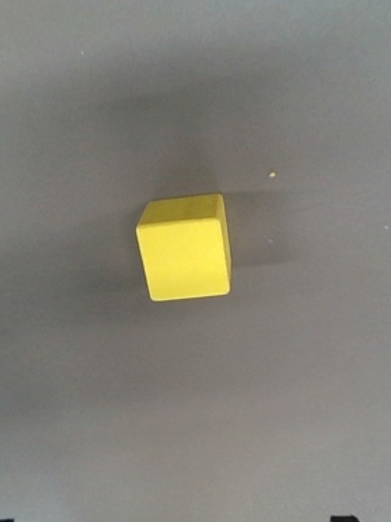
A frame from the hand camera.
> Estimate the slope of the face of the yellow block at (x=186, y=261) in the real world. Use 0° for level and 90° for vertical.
1 degree
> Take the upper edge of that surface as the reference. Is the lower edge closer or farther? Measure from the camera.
farther
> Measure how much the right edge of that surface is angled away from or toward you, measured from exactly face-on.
6 degrees toward
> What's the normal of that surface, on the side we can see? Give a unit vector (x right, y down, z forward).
x=-0.08, y=0.39, z=-0.92
